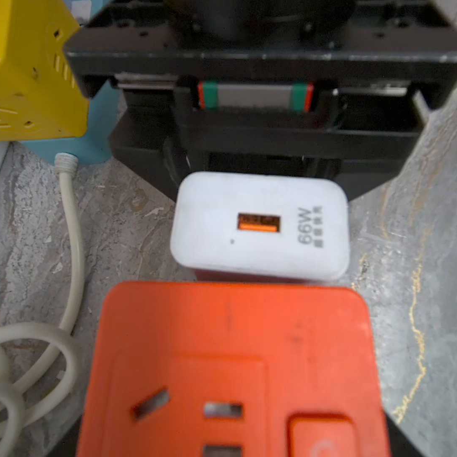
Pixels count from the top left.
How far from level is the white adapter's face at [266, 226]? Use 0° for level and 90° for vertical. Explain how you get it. Normal (right, down, forward): x=-0.08, y=-0.26, z=-0.96
Up: x=-0.08, y=-0.20, z=-0.98
Result: 4°
